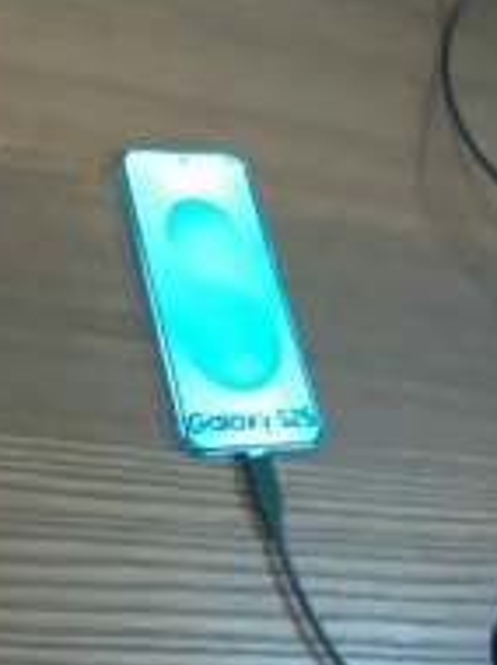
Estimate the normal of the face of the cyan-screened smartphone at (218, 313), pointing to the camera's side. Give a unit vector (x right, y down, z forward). (0.52, -0.37, -0.77)
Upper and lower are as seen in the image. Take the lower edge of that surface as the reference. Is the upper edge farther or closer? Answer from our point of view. Farther.
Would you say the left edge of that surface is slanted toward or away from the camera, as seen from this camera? Toward.
